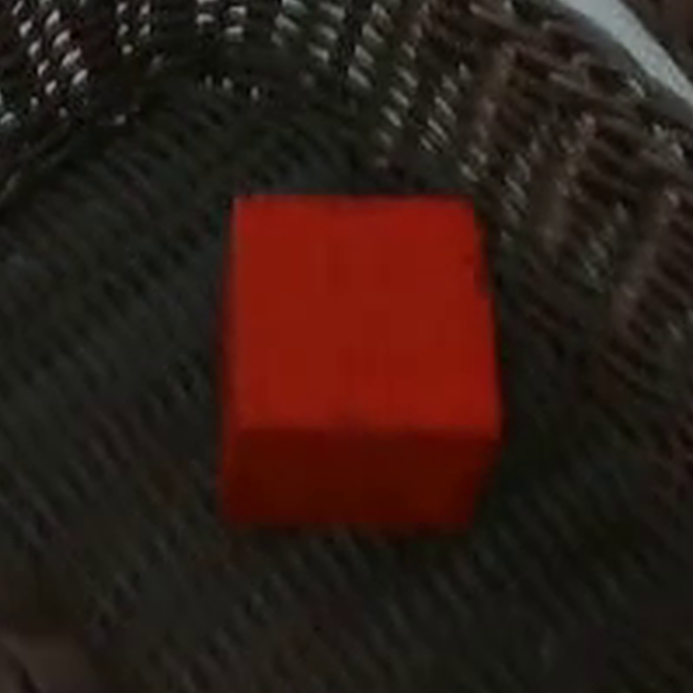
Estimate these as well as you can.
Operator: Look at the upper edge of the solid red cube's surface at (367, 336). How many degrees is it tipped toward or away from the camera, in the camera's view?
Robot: 27 deg away
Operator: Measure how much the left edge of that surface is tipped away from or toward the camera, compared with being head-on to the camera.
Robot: 7 deg toward
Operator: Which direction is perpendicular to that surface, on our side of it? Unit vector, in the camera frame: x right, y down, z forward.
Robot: x=0.09, y=-0.45, z=-0.89
